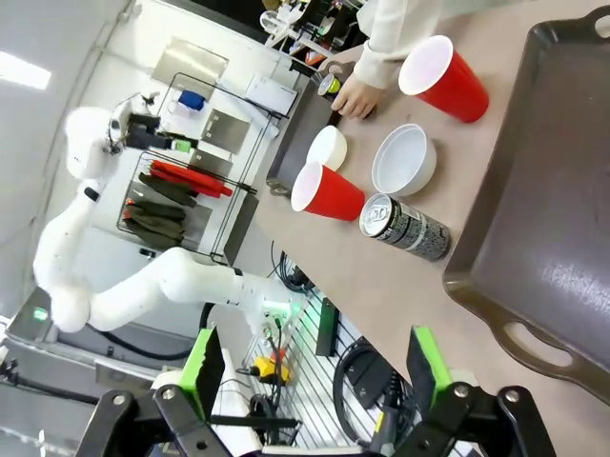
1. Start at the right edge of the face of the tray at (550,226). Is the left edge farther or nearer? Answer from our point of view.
Farther.
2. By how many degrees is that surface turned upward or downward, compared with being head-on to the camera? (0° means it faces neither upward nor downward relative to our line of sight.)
Up by 20 degrees.
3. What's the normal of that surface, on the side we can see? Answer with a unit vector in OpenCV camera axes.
(-0.84, -0.30, -0.44)
